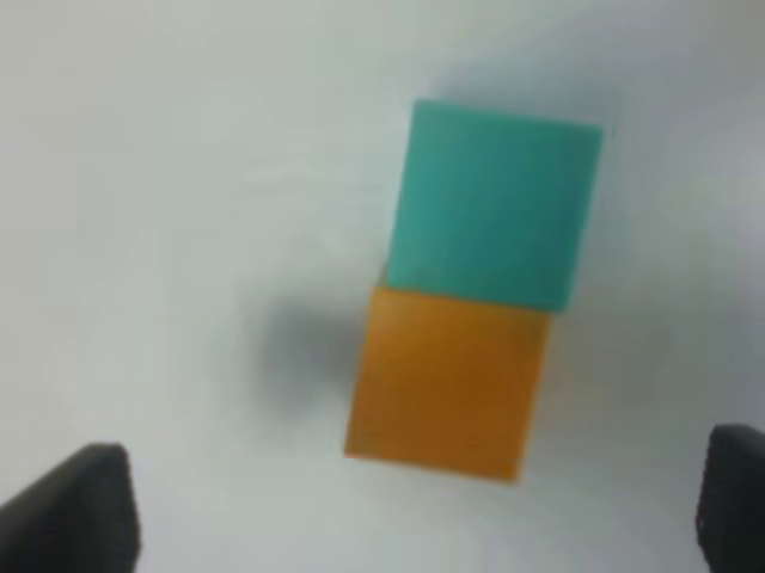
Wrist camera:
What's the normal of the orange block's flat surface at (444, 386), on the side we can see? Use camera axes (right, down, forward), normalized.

(-0.05, 0.15, -0.99)

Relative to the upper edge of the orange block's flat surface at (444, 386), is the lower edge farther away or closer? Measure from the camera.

farther away

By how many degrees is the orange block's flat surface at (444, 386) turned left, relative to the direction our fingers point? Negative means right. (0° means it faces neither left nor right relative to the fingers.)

4

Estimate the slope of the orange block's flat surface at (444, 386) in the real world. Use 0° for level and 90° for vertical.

3°

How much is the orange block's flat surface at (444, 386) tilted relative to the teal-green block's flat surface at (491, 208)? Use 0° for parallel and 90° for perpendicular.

3°

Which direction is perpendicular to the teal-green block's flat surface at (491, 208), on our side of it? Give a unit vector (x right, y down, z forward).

(-0.04, 0.10, -0.99)

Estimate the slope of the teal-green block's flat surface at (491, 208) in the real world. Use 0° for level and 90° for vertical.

1°

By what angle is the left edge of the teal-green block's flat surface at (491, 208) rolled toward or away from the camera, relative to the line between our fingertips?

away by 4°

